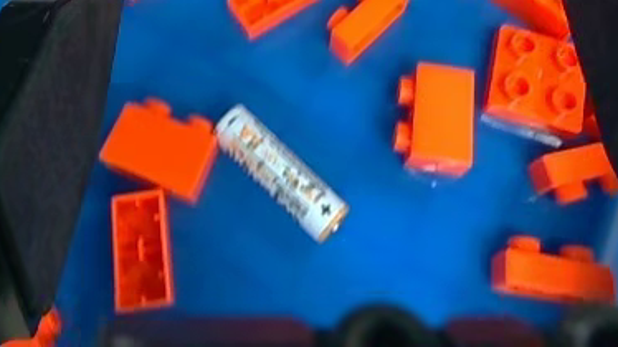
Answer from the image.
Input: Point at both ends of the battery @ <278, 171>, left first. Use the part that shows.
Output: <223, 117> and <335, 228>
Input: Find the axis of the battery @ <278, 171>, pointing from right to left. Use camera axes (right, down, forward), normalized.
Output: (-0.72, -0.67, 0.16)
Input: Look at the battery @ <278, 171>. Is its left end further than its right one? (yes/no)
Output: yes
